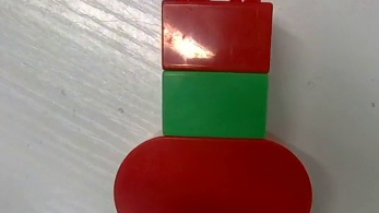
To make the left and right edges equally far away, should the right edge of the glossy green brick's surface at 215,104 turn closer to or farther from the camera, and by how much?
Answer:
Turn it 2 degrees farther from the camera
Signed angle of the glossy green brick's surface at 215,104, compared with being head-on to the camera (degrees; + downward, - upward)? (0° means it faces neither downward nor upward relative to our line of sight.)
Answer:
2
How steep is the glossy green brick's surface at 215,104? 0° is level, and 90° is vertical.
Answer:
1 degree
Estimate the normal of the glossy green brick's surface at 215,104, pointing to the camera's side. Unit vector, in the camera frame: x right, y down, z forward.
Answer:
x=-0.10, y=0.04, z=-0.99
